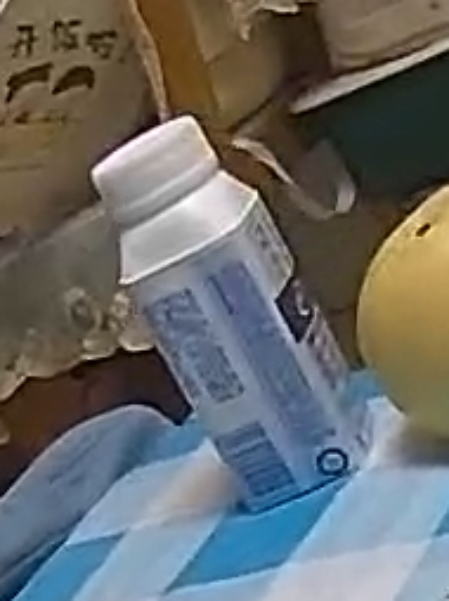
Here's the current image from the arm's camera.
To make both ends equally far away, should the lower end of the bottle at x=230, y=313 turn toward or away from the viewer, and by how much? Turn it toward the viewer by 11 deg.
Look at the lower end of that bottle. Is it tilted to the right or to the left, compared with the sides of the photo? To the right.
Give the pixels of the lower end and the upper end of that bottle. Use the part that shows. x=327, y=487 and x=137, y=138
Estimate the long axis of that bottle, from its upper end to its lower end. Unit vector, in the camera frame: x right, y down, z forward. x=0.48, y=0.86, z=0.17
